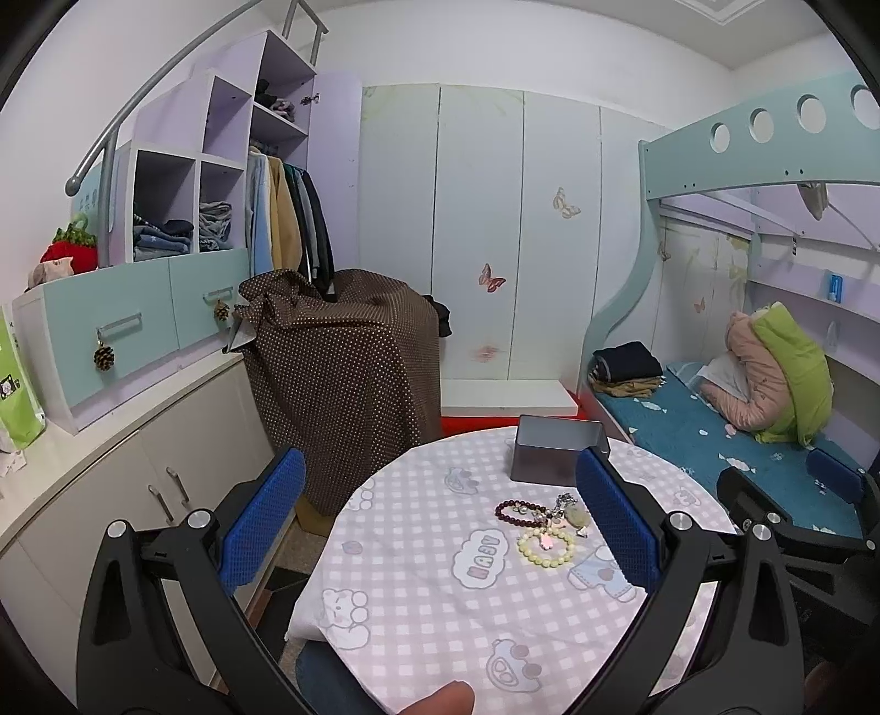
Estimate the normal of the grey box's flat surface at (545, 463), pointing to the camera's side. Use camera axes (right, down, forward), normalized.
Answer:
[-0.30, 0.29, -0.91]
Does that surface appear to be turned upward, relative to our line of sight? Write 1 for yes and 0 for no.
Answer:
0
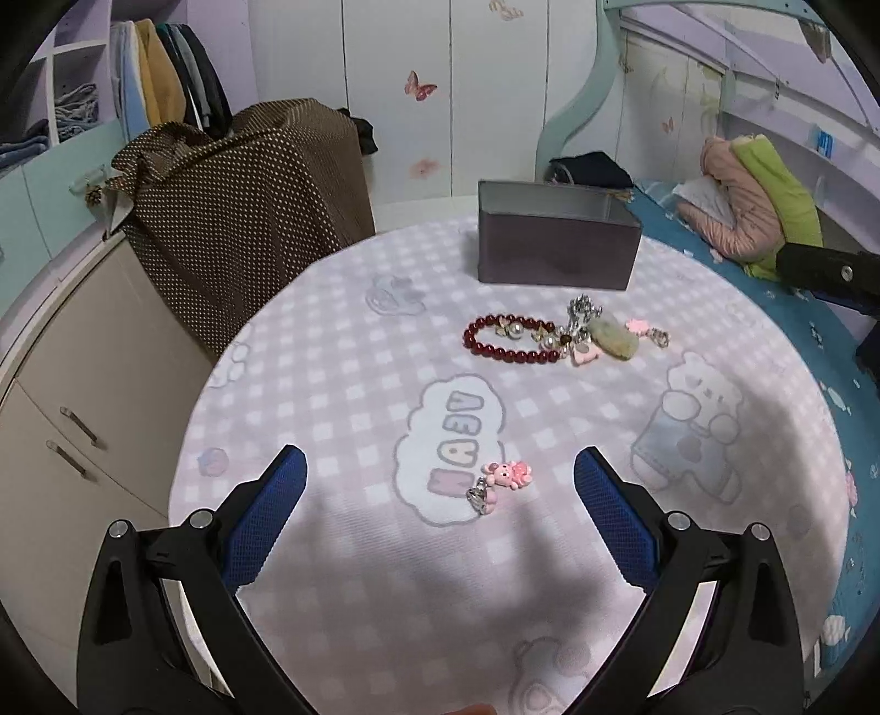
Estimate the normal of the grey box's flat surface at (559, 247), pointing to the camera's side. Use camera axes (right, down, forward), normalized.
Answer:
[-0.09, 0.72, -0.69]
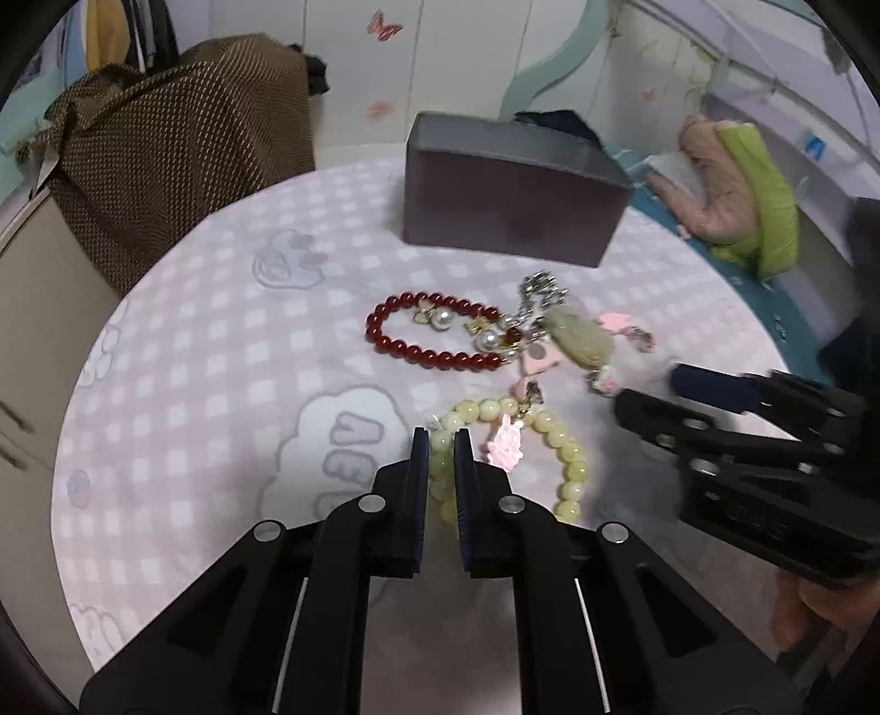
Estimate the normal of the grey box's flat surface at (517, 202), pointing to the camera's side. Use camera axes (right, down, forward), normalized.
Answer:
[-0.02, 0.81, -0.58]
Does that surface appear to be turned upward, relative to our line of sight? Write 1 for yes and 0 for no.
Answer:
0
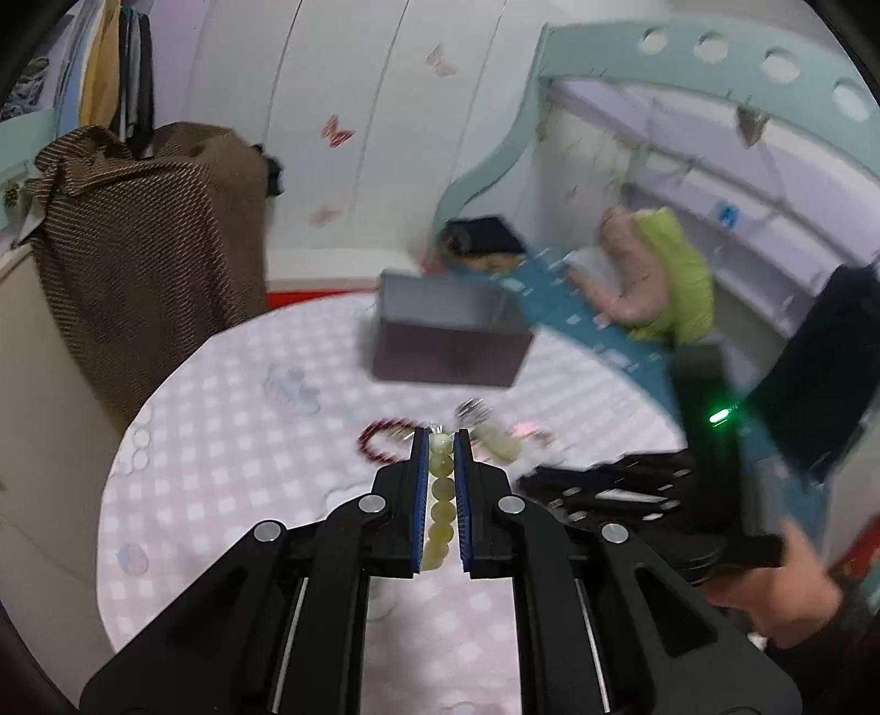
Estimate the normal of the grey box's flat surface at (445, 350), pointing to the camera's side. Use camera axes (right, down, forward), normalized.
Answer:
[0.15, 0.62, -0.77]
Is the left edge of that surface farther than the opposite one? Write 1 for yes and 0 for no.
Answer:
0
